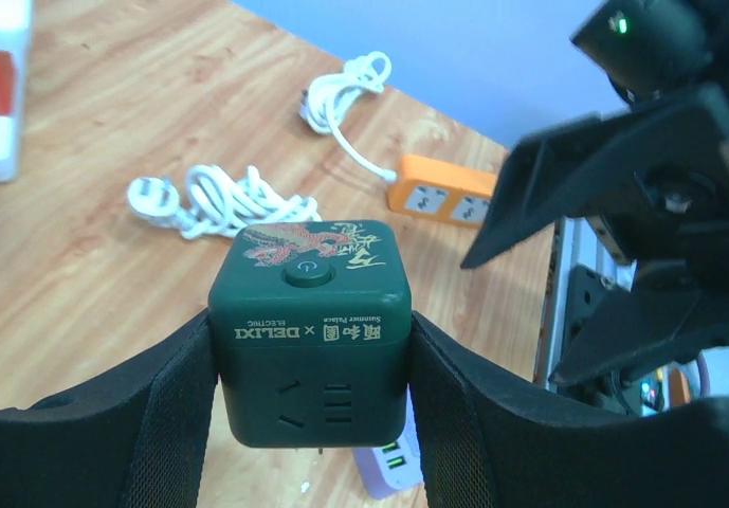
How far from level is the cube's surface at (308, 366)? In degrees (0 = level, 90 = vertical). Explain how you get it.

Normal (right, down, forward): x=0.05, y=0.46, z=-0.89
Up: x=0.35, y=-0.58, z=-0.73
Result: 66 deg.

